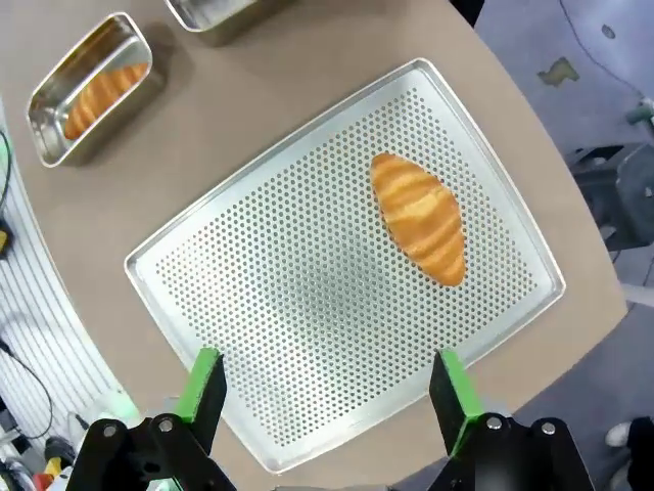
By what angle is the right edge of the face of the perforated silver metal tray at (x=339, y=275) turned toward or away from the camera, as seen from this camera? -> 1° toward the camera.
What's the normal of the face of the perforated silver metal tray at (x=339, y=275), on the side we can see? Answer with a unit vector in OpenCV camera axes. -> [-0.05, 0.03, -1.00]
